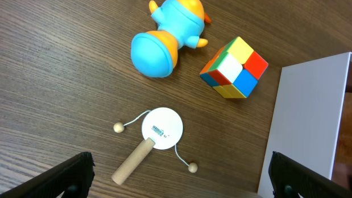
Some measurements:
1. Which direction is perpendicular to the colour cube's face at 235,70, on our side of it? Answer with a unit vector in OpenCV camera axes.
x=0.23, y=-0.02, z=-0.97
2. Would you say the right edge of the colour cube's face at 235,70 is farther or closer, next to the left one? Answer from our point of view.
Farther
